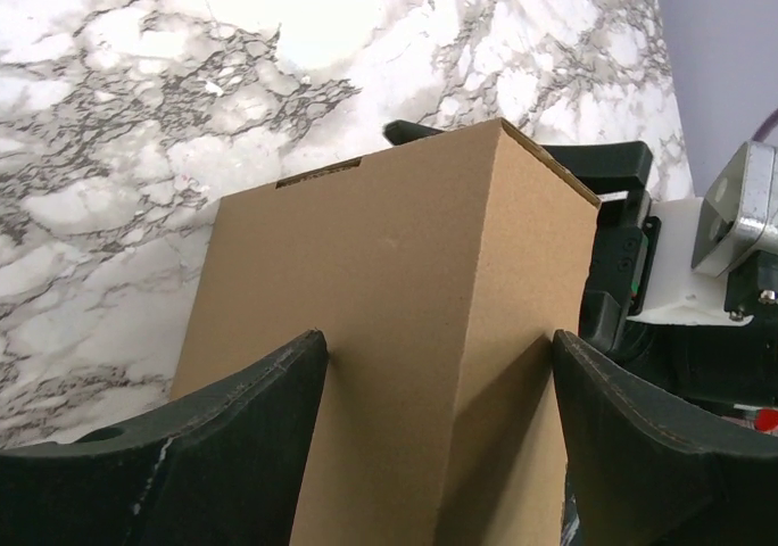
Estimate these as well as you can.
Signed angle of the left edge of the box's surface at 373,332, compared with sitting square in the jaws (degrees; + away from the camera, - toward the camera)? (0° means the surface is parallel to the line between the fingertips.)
41
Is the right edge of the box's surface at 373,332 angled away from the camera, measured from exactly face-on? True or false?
False.
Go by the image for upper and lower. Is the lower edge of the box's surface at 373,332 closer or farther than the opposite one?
Closer.
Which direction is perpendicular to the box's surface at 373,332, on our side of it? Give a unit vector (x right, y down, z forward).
(-0.75, -0.24, -0.62)
